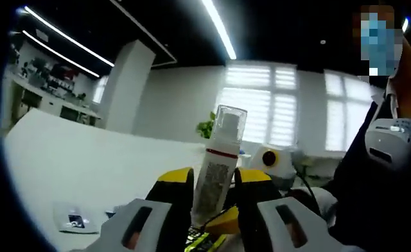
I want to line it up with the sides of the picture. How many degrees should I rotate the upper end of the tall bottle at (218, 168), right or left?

Turn it left by 14°

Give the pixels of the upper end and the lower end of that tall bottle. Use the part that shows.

(232, 106) and (201, 227)

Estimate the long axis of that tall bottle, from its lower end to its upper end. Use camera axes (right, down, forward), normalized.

[0.22, -0.97, 0.02]

